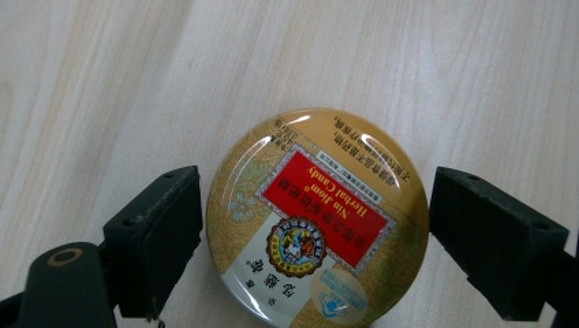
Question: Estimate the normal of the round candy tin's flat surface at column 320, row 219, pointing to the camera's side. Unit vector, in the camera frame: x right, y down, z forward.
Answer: x=0.03, y=-0.11, z=-0.99

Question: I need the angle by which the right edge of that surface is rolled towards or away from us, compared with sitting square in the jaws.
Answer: 2° away

